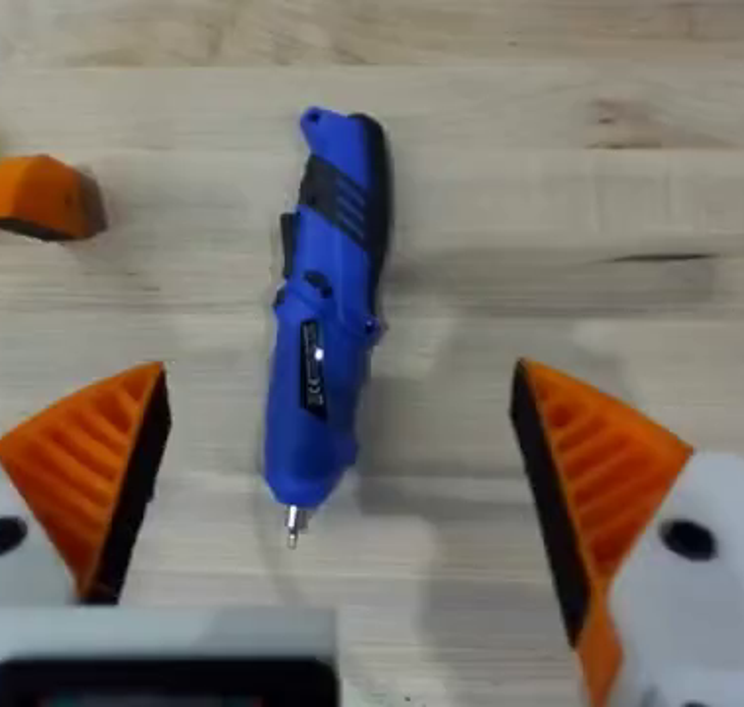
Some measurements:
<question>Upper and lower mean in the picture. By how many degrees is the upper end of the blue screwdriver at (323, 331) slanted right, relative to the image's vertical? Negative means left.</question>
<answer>9</answer>
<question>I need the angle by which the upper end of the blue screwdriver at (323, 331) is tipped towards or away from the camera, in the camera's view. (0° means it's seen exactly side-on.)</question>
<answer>away from the camera by 2 degrees</answer>
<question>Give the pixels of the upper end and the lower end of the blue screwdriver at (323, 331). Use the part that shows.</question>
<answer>(358, 114) and (289, 546)</answer>
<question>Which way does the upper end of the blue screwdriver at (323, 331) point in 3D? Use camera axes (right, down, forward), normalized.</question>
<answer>x=0.16, y=-0.99, z=0.02</answer>
